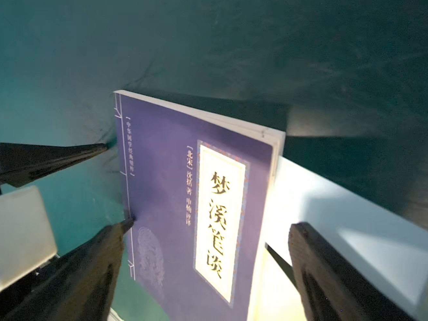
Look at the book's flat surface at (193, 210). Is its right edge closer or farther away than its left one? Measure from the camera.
Closer
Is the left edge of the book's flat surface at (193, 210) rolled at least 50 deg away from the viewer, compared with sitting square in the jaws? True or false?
False
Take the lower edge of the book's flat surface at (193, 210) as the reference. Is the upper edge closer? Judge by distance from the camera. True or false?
True
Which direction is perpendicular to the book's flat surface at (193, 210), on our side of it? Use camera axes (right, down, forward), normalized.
[-0.51, 0.39, -0.77]
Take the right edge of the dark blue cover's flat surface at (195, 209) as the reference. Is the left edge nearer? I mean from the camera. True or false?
False
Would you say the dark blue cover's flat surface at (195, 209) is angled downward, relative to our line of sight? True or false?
True
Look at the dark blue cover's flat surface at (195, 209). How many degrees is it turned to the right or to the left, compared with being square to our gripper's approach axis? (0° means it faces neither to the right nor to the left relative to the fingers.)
Left by 34 deg
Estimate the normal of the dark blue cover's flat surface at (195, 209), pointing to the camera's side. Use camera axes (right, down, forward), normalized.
[-0.51, 0.39, -0.77]
